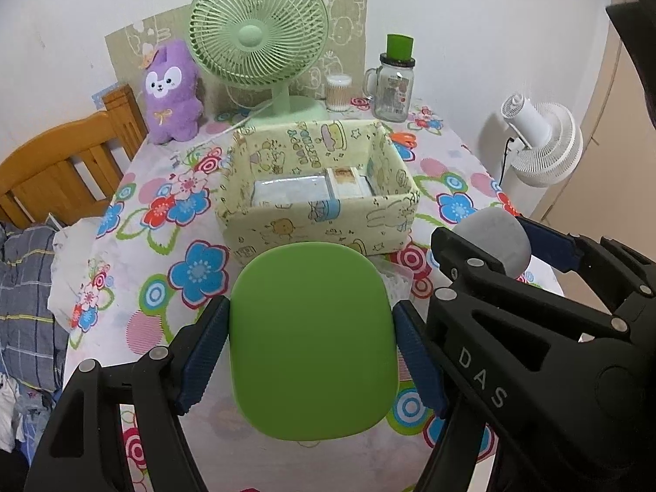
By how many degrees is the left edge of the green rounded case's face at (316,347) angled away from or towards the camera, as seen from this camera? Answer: towards by 1 degree
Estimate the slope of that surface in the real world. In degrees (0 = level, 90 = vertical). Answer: 12 degrees
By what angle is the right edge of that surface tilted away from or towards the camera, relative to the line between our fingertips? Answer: towards by 1 degree
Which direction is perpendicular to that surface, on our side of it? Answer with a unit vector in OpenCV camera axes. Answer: x=0.05, y=-0.39, z=-0.92
